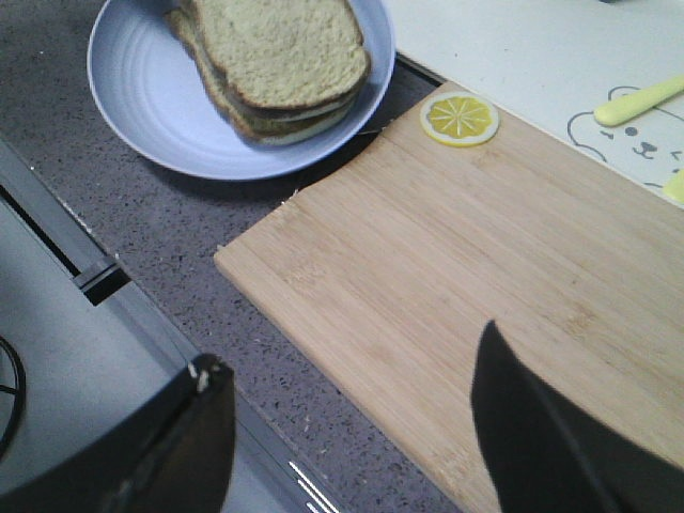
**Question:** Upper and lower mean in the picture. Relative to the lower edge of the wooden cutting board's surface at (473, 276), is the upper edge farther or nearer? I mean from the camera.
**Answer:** farther

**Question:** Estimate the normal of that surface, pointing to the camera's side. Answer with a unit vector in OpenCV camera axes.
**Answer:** x=-0.01, y=-0.56, z=-0.83

